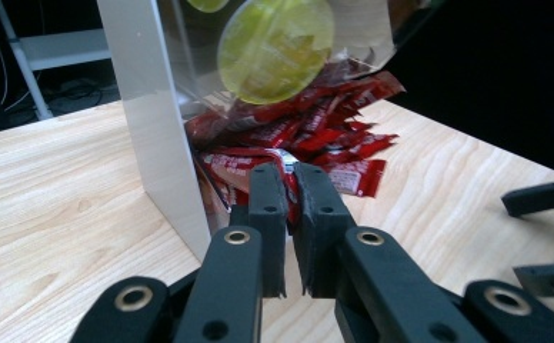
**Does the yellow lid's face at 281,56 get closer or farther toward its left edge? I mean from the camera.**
Closer

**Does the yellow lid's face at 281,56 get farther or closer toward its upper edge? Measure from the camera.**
Closer

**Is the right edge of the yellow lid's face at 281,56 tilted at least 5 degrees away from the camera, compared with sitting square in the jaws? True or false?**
True

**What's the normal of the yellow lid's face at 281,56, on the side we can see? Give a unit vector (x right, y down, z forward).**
[0.44, 0.80, -0.42]

